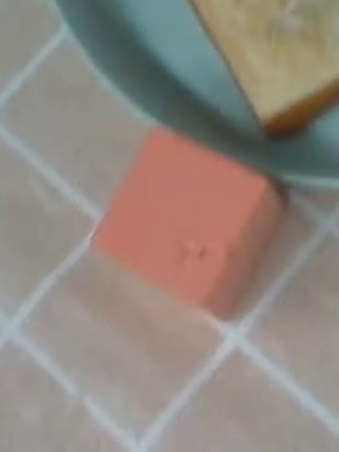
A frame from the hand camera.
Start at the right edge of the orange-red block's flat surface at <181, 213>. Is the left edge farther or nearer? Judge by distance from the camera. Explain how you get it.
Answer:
Normal (right, down, forward): [-0.20, -0.16, -0.97]
Result: Farther
